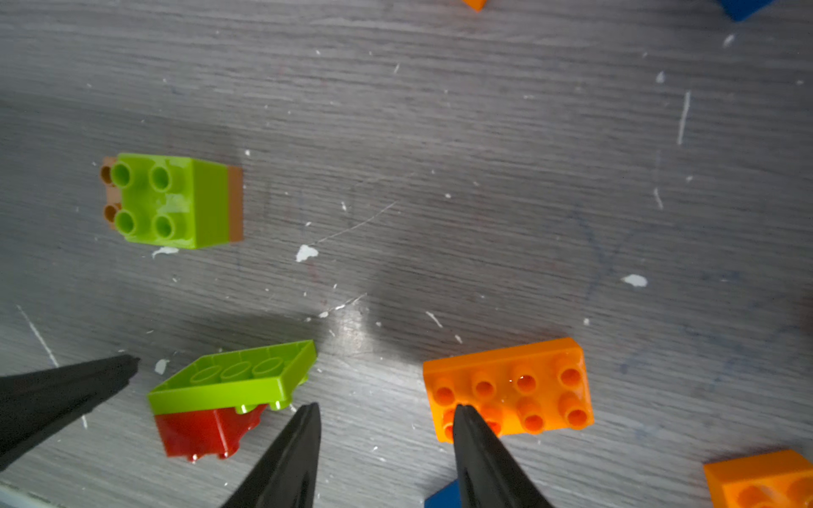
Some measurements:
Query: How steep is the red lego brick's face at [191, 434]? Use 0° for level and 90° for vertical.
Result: 3°.
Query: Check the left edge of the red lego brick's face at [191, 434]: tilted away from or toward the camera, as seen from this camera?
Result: Away.
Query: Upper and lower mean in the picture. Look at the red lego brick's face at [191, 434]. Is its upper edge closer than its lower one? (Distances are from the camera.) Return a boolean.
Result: True
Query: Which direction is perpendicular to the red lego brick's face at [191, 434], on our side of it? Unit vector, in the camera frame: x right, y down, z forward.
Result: [-0.09, 0.17, -0.98]
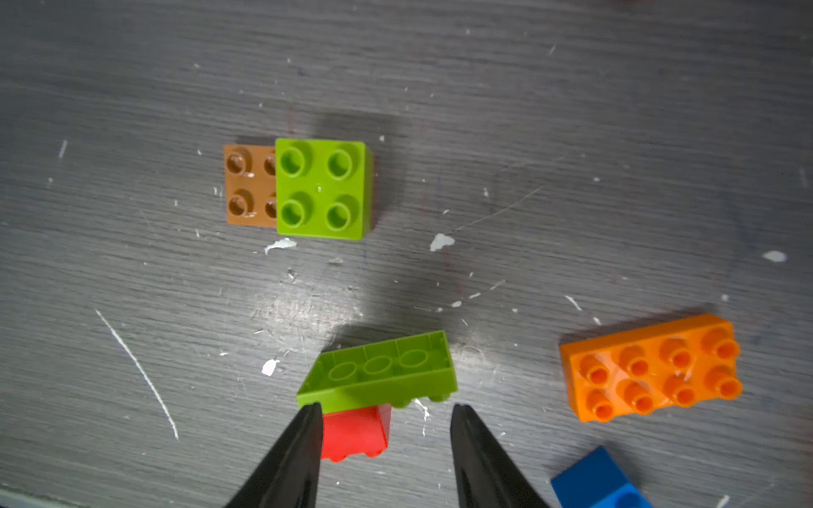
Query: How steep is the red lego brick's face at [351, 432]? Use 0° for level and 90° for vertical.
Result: 5°.
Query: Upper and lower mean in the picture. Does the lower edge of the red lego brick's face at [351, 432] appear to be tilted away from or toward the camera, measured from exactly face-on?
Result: Away.
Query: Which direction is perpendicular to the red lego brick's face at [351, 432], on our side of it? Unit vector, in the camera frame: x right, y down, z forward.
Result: [0.03, 0.19, -0.98]
